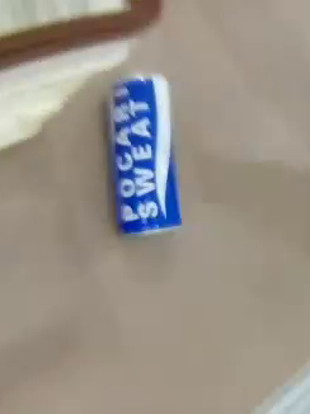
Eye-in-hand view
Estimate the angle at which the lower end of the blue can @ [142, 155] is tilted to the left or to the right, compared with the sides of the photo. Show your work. Ends: lower [147, 233]; upper [139, 76]
Result: 3 degrees right
